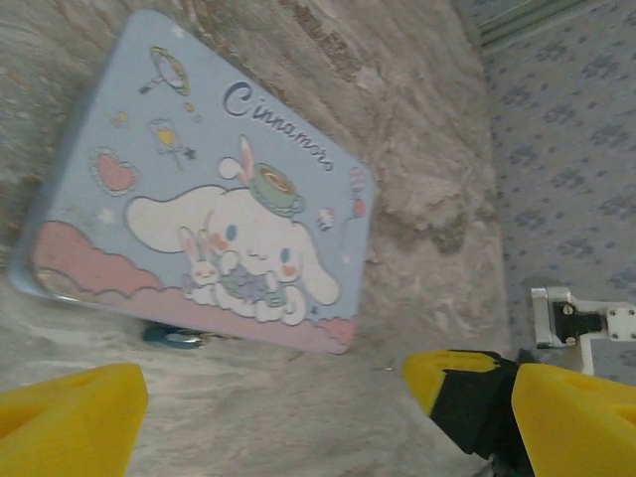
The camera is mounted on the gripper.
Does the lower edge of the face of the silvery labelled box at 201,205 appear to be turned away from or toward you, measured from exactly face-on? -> toward
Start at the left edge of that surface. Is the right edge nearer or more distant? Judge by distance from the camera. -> more distant
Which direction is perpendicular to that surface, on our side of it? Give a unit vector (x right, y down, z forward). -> [0.73, -0.11, -0.67]
